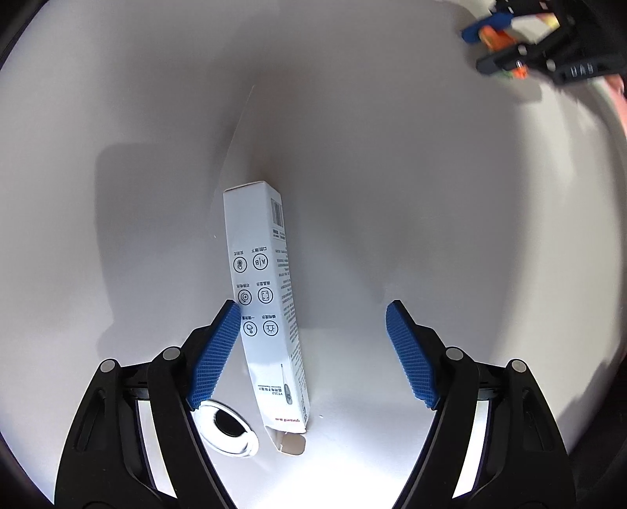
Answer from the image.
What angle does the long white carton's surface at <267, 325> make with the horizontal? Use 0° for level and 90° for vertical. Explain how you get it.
Normal (right, down, forward): [-0.12, 0.00, -0.99]
Up: [-0.18, -0.02, -0.98]
Result: 3°.

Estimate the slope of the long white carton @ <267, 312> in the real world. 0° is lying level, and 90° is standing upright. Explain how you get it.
Ends: lower <292, 439>; upper <252, 182>
Axis, upper to lower (right, down, forward): [0.12, 0.99, -0.03]
Up: [-0.18, -0.02, -0.98]
Result: 0°.

